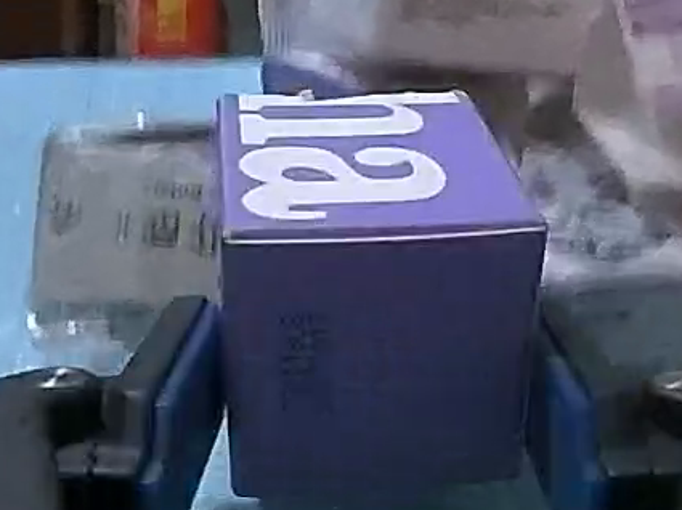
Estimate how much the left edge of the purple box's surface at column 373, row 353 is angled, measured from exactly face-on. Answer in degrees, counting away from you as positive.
-2
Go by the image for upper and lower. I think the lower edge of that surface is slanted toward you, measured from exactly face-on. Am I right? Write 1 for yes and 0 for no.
0
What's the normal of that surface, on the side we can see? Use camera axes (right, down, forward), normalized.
x=0.01, y=0.41, z=-0.91
